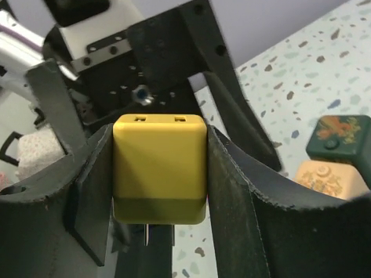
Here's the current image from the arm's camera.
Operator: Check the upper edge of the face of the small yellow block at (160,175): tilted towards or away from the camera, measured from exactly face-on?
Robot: towards the camera
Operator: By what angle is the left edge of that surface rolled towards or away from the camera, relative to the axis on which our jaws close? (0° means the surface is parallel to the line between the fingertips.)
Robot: away from the camera by 3 degrees
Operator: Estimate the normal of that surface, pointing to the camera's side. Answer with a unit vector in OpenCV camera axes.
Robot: (0.02, 0.24, -0.97)
